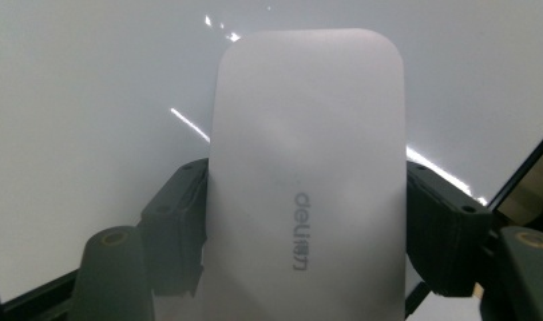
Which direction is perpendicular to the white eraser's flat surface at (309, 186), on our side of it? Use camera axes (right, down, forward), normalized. (-0.09, -0.11, -0.99)
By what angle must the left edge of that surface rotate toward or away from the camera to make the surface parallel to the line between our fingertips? turn it 5° toward the camera
